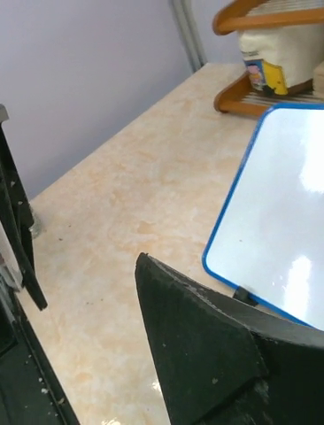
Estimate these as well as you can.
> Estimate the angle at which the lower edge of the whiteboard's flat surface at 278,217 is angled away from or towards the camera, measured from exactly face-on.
11 degrees towards the camera.
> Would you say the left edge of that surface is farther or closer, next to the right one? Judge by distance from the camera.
Farther.
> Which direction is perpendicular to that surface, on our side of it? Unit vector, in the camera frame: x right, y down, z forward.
x=-0.66, y=-0.18, z=-0.73
